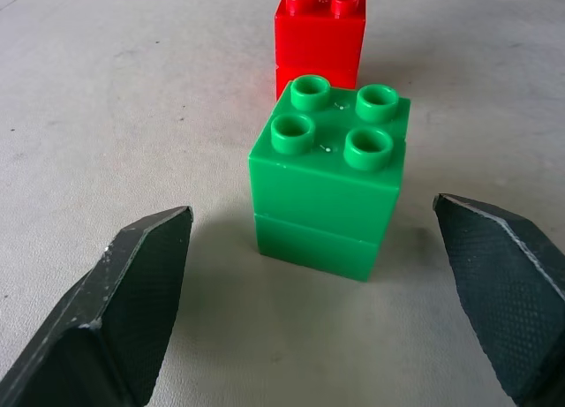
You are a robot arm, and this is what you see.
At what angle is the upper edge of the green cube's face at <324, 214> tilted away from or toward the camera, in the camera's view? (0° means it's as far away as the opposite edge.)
toward by 45°
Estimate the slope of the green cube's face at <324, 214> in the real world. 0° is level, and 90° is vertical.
83°
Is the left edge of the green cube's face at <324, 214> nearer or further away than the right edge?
further away
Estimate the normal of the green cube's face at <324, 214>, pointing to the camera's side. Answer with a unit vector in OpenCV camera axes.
[-0.30, 0.67, -0.69]
